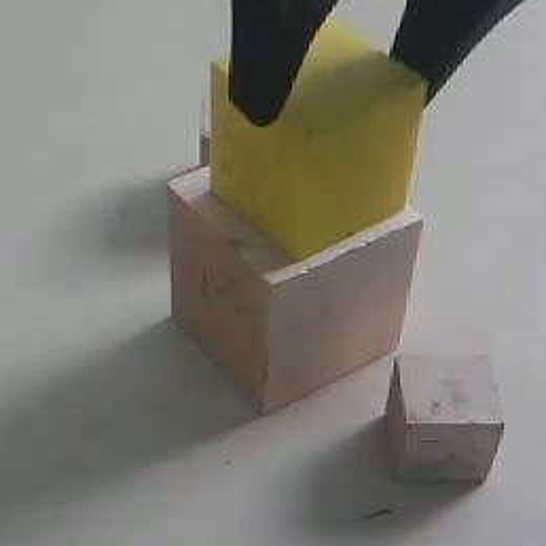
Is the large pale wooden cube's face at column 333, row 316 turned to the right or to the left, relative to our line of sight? to the right
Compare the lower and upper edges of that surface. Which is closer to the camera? the upper edge
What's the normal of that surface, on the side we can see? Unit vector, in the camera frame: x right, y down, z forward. x=0.58, y=0.55, z=-0.60
